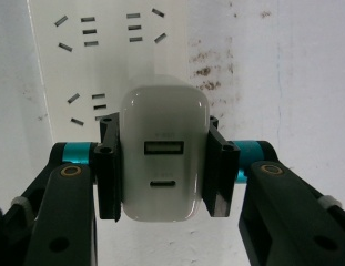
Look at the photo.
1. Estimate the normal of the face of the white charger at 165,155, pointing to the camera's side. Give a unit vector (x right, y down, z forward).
(0.18, 0.25, -0.95)
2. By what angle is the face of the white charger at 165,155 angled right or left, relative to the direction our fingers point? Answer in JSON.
{"direction": "right", "degrees": 1}
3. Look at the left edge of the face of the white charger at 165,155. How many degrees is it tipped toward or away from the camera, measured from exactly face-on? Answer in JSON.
{"direction": "toward", "degrees": 9}
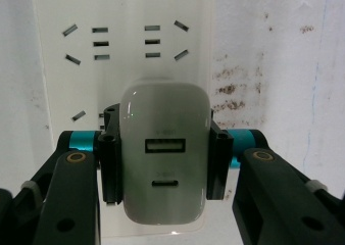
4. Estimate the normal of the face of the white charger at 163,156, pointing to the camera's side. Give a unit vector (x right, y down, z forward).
(0.16, 0.15, -0.98)
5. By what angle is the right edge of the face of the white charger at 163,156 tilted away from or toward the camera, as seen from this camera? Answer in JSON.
{"direction": "away", "degrees": 7}
